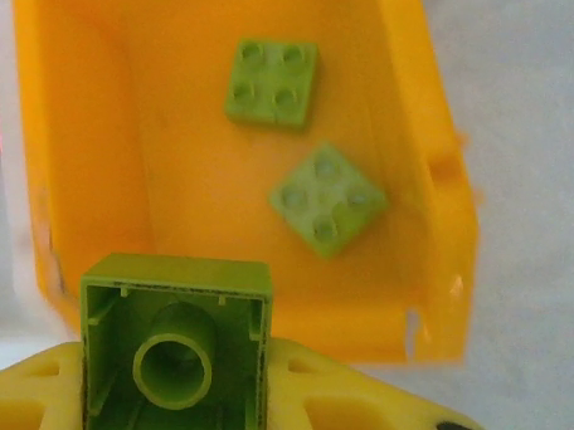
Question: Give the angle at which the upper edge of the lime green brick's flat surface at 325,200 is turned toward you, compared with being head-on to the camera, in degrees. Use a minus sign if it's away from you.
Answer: -6

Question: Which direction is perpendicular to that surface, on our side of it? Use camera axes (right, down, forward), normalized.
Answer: (-0.12, -0.08, -0.99)

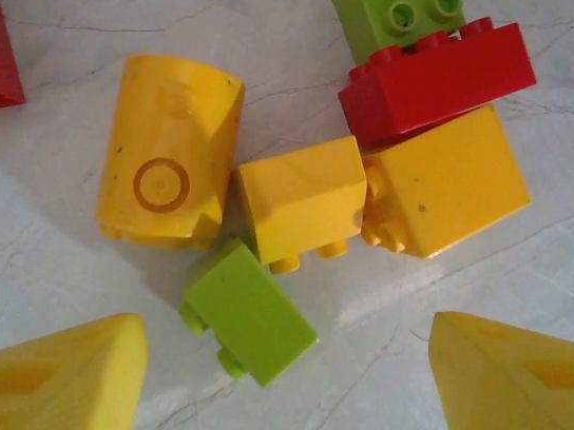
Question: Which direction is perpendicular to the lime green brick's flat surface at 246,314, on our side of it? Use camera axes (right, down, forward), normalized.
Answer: (0.20, 0.06, -0.98)

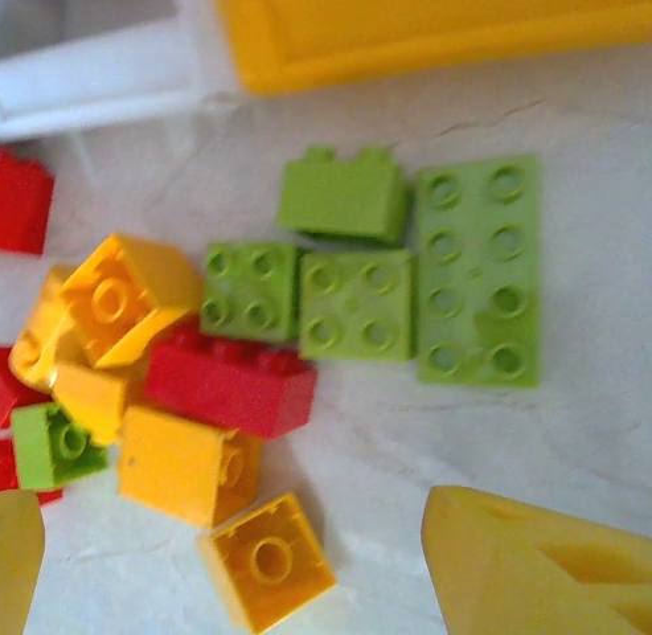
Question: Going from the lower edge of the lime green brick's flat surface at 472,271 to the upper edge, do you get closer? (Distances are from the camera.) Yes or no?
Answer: no

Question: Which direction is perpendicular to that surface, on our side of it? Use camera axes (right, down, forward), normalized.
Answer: (-0.26, -0.08, -0.96)

